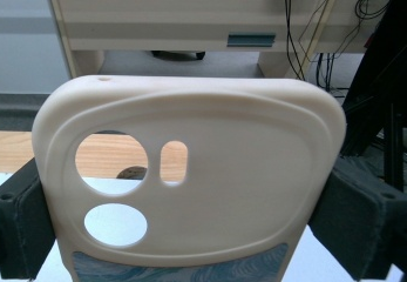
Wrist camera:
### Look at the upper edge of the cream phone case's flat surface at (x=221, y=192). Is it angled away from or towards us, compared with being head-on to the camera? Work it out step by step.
Normal (right, down, forward): (0.19, 0.39, -0.90)
Result: Towards.

